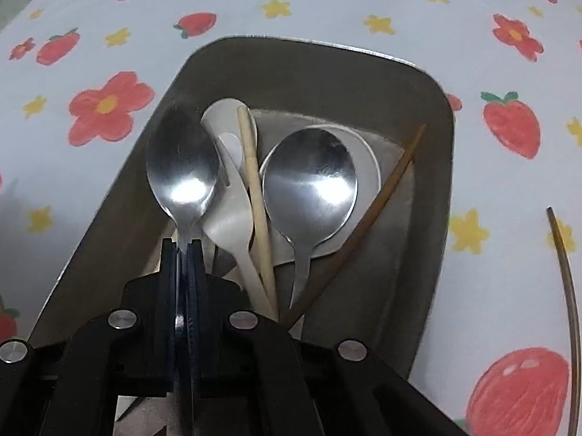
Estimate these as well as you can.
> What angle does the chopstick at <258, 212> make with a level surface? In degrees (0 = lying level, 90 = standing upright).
12 degrees
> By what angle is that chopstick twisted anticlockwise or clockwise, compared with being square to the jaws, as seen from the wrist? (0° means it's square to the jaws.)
6 degrees anticlockwise
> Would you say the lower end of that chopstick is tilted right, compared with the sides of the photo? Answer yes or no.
yes
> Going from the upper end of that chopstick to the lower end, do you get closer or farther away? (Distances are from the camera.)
closer
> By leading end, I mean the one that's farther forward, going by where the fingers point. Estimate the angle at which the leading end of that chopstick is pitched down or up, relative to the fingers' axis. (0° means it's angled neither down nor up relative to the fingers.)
53 degrees up
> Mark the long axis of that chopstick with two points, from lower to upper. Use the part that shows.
<271, 319> and <241, 105>
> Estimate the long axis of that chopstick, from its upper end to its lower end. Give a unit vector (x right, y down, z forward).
[0.17, 0.97, -0.19]
